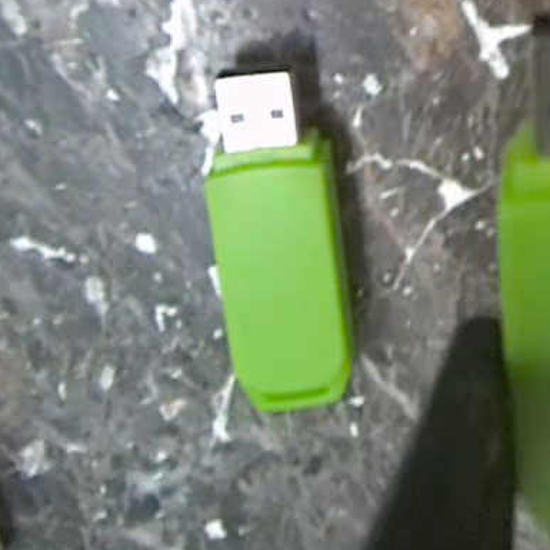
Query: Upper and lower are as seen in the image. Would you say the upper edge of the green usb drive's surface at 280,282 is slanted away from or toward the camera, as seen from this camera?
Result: toward the camera
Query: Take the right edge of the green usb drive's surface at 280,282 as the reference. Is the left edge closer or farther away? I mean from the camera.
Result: farther away
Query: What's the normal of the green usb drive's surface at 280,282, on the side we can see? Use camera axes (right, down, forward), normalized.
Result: x=-0.18, y=0.54, z=-0.82
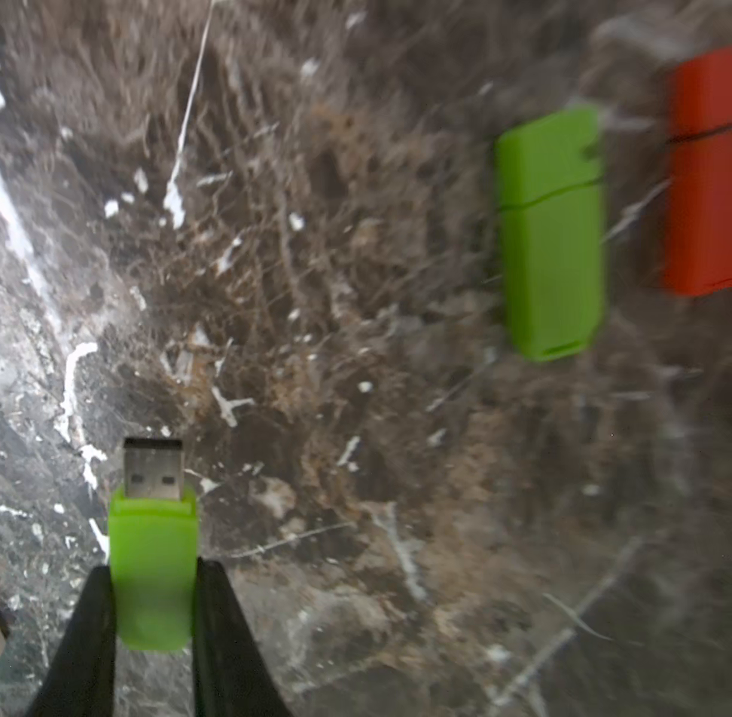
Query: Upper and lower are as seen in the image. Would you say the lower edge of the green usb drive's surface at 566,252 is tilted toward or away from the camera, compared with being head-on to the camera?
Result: away from the camera
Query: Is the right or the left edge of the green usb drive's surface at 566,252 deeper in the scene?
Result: the right edge
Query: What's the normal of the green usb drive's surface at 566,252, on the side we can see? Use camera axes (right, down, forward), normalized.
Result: x=0.40, y=0.29, z=-0.87
